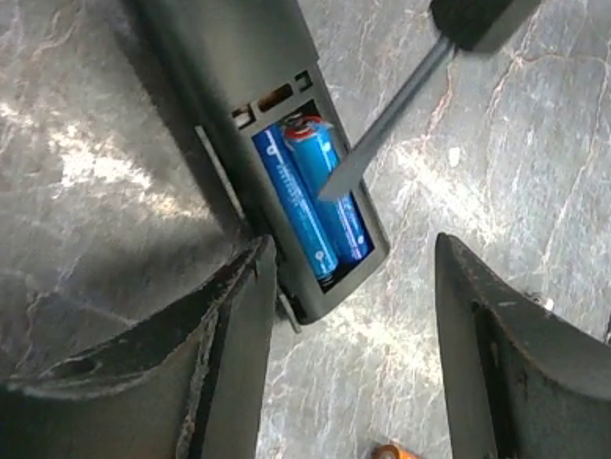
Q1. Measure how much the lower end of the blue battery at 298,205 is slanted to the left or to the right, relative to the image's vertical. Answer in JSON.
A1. {"direction": "right", "degrees": 25}

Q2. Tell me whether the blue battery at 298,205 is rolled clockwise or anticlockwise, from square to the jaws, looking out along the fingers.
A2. anticlockwise

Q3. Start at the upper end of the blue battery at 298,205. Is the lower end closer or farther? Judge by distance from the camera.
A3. farther

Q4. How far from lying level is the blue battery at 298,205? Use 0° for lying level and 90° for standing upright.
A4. 1°

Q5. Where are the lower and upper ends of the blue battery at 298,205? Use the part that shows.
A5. 333,280 and 262,130

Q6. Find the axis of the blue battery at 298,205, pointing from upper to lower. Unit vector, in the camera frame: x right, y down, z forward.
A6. [0.39, 0.82, 0.41]

